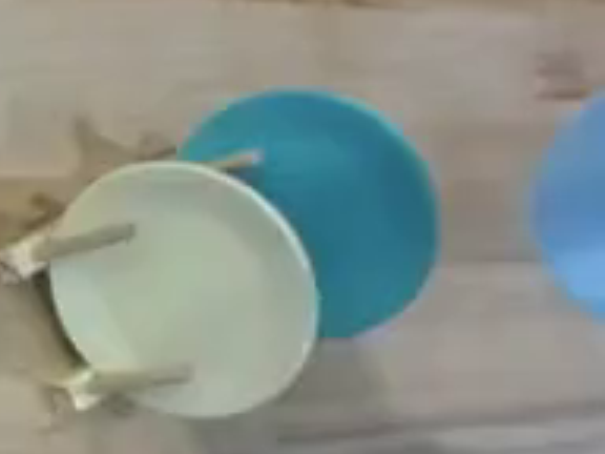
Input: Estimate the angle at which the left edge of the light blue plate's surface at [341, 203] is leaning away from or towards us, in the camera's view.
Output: away from us by 27°
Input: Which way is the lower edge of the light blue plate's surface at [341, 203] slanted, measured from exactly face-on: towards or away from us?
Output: away from us
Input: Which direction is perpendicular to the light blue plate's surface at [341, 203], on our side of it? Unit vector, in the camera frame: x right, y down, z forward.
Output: [-0.45, 0.33, -0.83]
